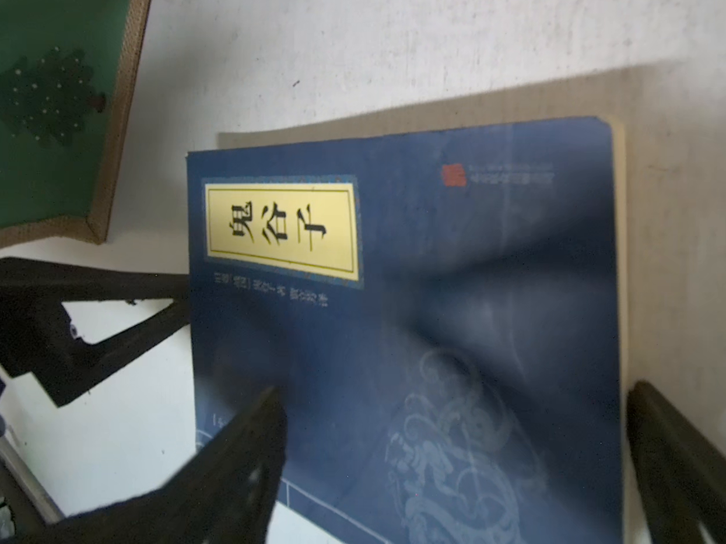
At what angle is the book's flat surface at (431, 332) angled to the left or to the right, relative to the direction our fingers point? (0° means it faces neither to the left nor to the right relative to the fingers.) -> 30 deg left
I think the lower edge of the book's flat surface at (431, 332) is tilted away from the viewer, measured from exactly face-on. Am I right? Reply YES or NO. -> YES
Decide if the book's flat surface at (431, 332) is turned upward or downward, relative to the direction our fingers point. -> Up
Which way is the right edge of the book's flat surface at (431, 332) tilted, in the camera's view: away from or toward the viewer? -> Toward
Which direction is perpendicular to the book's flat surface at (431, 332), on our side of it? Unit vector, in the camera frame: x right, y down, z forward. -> [-0.65, 0.20, -0.74]
